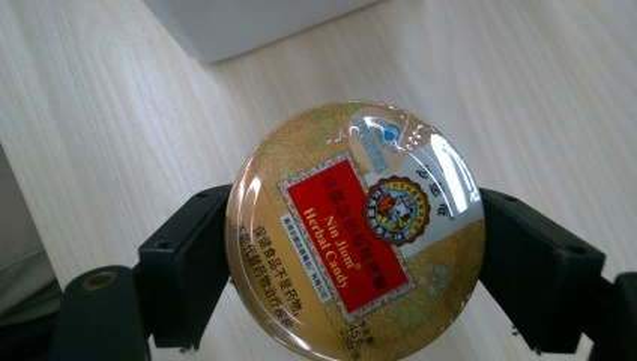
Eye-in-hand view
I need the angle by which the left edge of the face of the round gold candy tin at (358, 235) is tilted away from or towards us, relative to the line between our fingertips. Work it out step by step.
Normal (right, down, forward): (0.03, -0.04, -1.00)
Line between the fingertips: (1.00, 0.01, 0.01)
Result: towards by 1 degree
